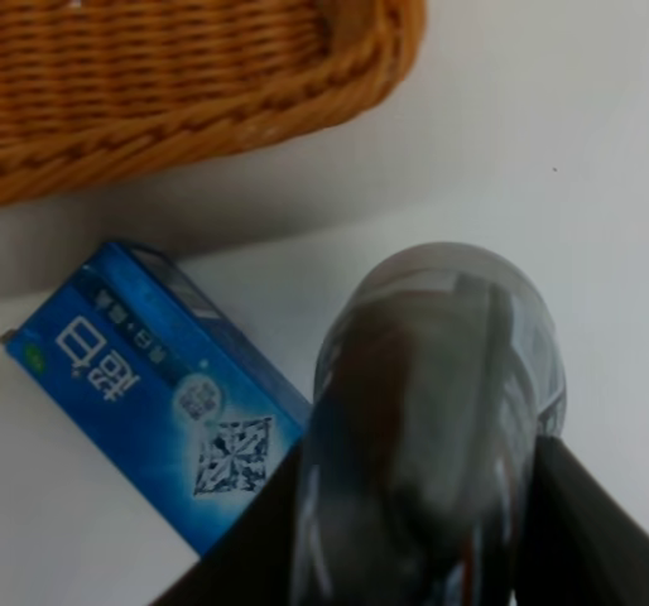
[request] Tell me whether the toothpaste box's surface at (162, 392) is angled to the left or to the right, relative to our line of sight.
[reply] left
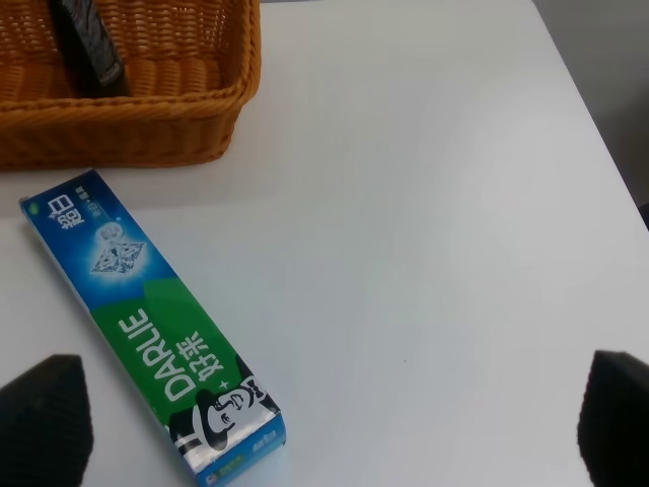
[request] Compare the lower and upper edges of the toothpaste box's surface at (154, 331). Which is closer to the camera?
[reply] lower
